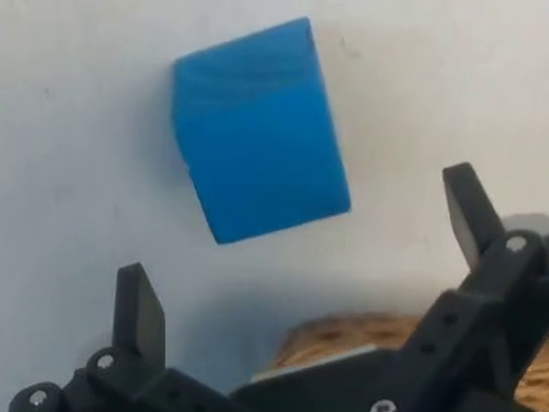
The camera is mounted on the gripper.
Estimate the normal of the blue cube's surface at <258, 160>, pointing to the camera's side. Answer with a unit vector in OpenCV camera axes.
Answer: x=0.05, y=0.48, z=-0.87
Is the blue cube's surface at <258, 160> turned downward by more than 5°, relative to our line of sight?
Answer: Yes
